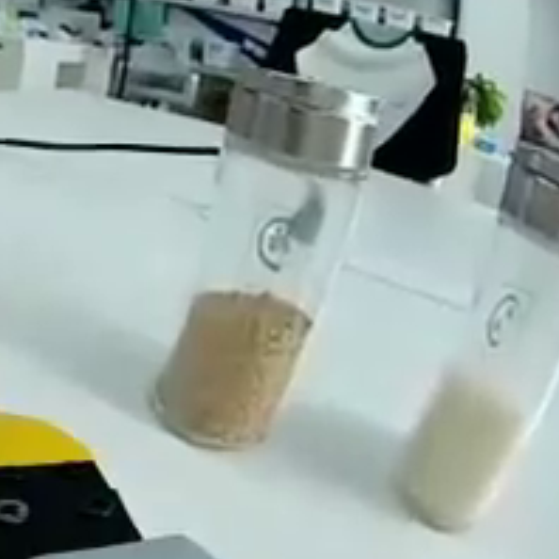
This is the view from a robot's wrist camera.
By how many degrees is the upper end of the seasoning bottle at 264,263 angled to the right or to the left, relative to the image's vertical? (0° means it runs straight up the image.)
To the right by 12°.
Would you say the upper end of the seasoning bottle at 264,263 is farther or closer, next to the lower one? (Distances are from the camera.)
Closer.
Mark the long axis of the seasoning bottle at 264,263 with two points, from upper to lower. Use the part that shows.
289,74 and 211,446
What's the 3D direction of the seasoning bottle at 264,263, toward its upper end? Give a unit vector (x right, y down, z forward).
[0.20, -0.94, -0.29]
